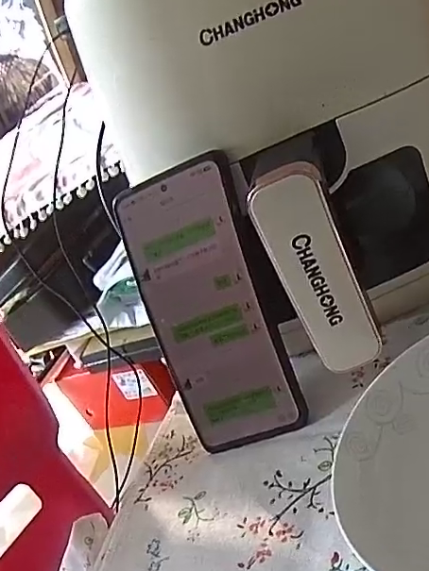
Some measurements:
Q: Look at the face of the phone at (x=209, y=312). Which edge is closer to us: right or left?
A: right
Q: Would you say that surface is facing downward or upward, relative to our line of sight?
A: down
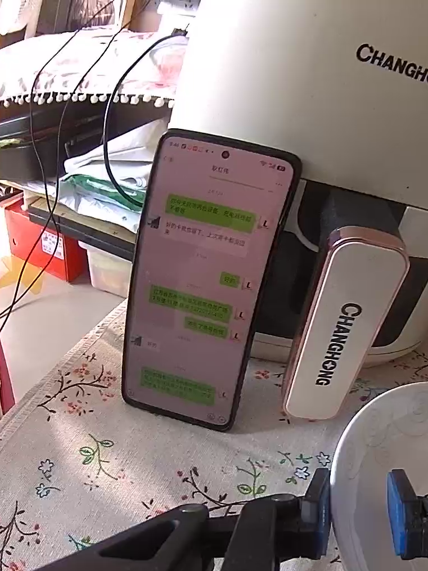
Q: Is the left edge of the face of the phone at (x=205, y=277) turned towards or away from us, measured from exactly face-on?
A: away
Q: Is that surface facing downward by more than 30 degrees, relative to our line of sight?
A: no
